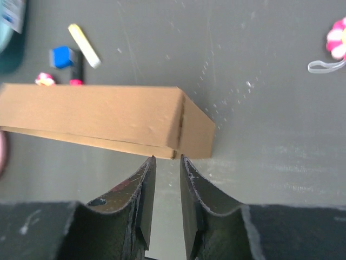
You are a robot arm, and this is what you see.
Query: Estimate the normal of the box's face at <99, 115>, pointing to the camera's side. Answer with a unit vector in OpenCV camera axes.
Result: (-0.27, -0.35, -0.90)
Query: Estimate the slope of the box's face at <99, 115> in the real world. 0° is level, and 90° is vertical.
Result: 15 degrees.
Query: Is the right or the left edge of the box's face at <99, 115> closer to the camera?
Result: Right.
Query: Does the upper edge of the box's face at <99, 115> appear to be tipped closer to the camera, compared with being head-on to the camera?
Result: No.
